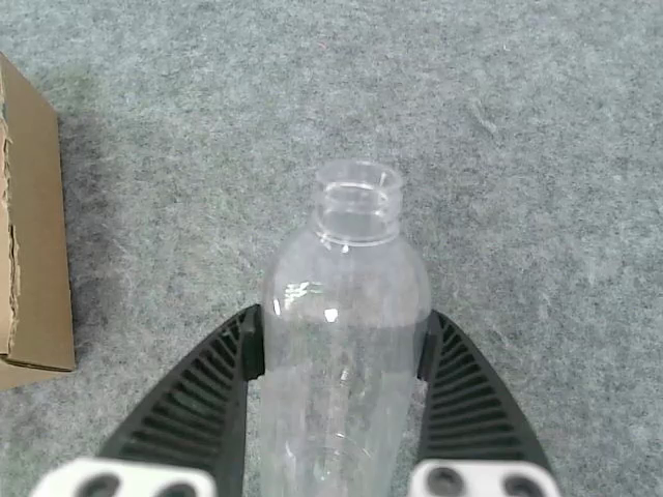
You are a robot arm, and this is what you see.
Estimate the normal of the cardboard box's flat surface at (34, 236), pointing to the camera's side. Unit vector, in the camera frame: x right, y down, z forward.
[0.96, -0.23, 0.14]
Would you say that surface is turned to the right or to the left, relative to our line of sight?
Right.
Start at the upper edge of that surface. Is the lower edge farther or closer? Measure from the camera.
Closer.
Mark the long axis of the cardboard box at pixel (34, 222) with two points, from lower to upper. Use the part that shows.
(44, 382) and (26, 56)
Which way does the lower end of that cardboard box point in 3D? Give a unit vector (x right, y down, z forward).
[0.27, 0.90, -0.35]
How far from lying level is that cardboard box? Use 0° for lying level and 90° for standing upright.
2°.
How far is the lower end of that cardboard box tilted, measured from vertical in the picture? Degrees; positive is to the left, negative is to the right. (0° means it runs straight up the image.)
-3
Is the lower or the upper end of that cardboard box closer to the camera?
The lower end.
